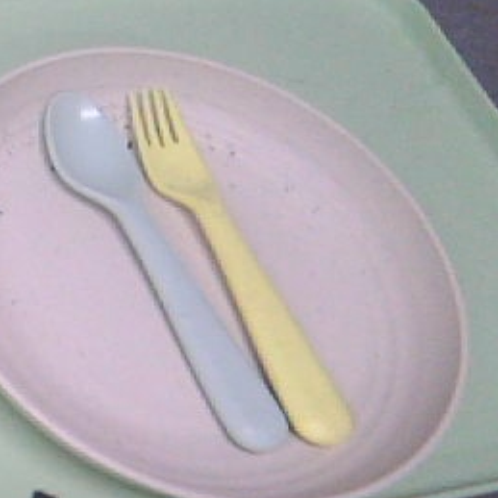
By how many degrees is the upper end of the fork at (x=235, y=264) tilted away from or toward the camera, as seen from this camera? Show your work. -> Ends: upper (x=136, y=92); lower (x=339, y=443)
Axis, lower to upper (right, down, forward): [-0.45, -0.79, 0.42]
Result: away from the camera by 26 degrees
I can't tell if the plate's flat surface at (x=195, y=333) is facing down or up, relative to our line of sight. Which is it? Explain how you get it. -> Normal (right, down, forward): [0.38, -0.56, -0.74]
Result: up
